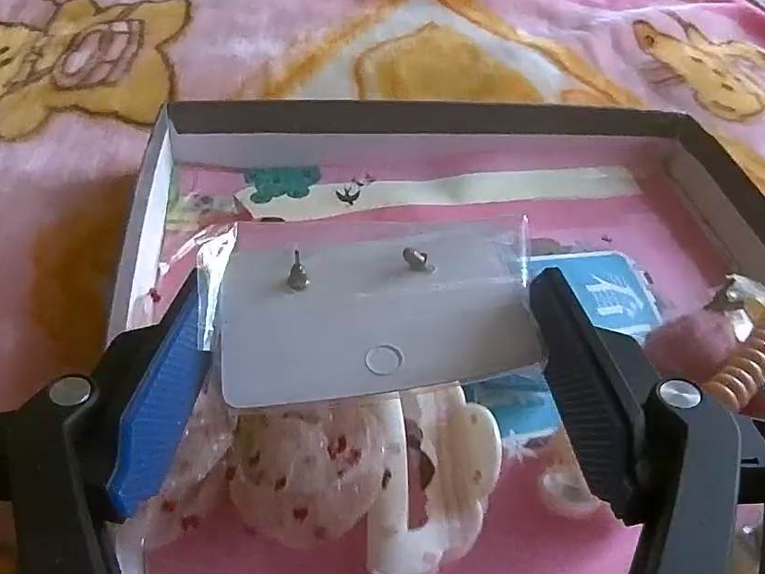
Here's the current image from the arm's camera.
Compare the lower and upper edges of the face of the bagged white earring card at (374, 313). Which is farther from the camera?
The upper edge
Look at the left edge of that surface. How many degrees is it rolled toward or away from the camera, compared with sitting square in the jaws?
Away from the camera by 1°
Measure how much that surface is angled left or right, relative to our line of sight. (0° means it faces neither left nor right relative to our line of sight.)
0°
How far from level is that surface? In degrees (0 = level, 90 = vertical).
7°
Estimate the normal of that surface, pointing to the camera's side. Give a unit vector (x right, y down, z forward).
[0.00, -0.59, -0.81]
